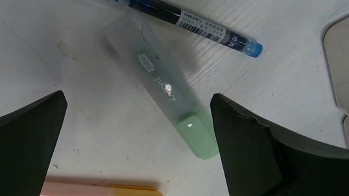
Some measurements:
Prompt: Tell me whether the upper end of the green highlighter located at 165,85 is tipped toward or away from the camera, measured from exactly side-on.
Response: toward

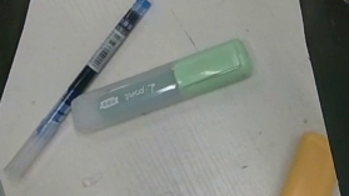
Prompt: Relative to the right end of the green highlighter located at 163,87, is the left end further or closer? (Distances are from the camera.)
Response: further

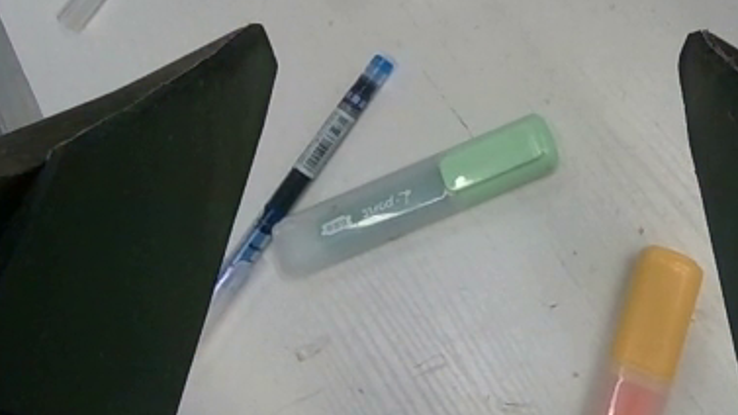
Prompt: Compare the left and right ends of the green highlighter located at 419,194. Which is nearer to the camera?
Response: right

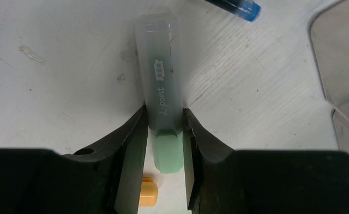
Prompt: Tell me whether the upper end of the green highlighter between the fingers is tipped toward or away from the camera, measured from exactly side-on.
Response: toward

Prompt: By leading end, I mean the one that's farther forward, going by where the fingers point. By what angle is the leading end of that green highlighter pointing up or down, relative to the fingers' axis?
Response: 69° up

